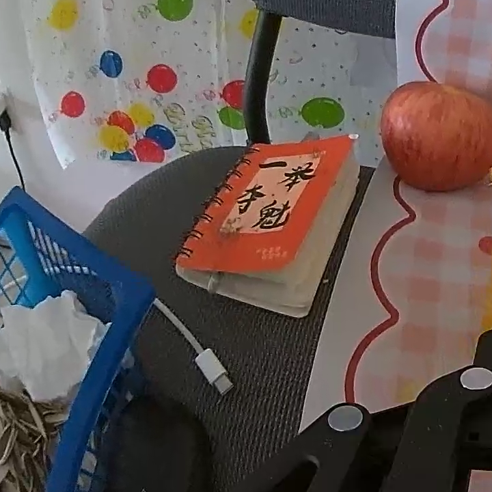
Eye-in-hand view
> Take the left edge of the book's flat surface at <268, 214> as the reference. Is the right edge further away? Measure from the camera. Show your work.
Normal (right, down, forward): x=-0.44, y=-0.69, z=-0.57
Result: No.
